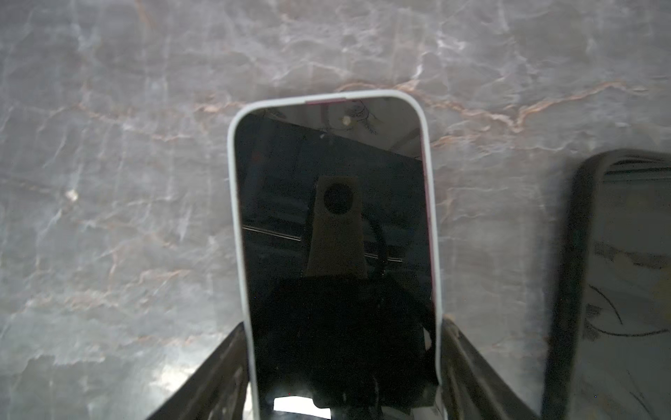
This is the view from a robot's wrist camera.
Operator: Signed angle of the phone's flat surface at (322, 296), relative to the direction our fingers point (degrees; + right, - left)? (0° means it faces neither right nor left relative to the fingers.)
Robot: 1
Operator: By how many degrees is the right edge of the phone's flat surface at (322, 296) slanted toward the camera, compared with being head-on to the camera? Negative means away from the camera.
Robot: 4
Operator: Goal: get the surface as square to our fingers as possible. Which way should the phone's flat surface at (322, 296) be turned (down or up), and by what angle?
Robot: turn it 29° down
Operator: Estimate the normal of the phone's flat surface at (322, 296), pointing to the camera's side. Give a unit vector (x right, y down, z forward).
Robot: x=-0.02, y=-0.01, z=-1.00
